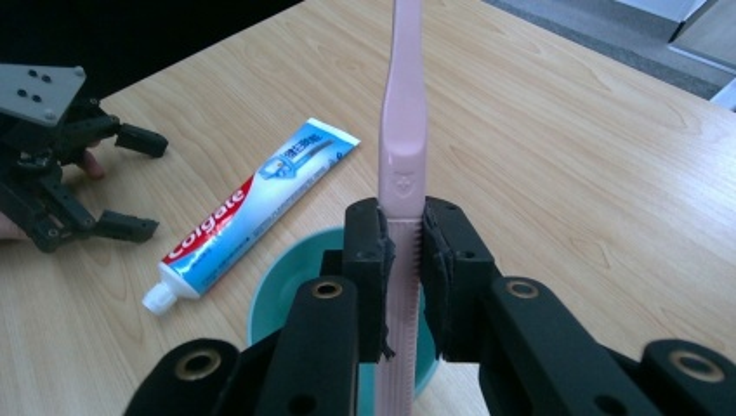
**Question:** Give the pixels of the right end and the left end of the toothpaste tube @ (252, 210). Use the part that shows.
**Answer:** (342, 124) and (149, 309)

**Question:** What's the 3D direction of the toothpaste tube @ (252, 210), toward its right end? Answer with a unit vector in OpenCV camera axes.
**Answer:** [0.56, -0.67, 0.49]

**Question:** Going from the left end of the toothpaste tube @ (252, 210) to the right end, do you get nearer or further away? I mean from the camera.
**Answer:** Further away.

